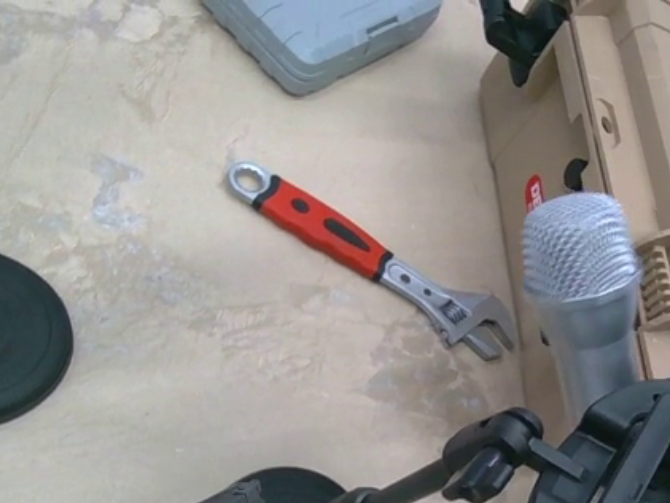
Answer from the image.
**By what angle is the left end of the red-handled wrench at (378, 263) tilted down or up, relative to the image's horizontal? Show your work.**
Ends: left (230, 169); right (512, 347)
Result: 32° up

